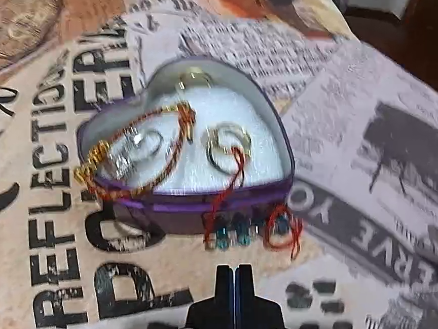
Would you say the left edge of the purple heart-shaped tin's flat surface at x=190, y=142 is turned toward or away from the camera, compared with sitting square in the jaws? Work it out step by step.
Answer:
Normal (right, down, forward): [0.16, -0.61, -0.78]
Line between the fingertips: [1.00, 0.01, -0.04]
Result: toward
